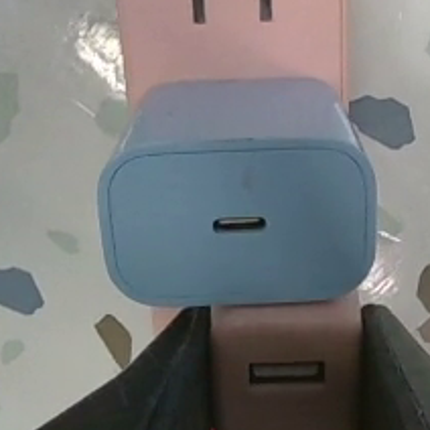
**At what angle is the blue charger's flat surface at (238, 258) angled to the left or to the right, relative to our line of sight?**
4 deg to the left

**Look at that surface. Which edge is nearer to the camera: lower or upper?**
the upper edge

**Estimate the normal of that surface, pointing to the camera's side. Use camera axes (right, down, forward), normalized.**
[-0.09, 0.35, -0.93]

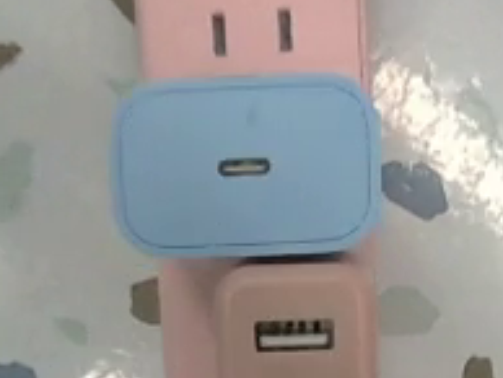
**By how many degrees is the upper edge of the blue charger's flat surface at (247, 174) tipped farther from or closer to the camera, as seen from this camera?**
6 deg farther from the camera

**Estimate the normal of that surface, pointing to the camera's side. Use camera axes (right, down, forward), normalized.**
[-0.09, -0.09, -0.99]

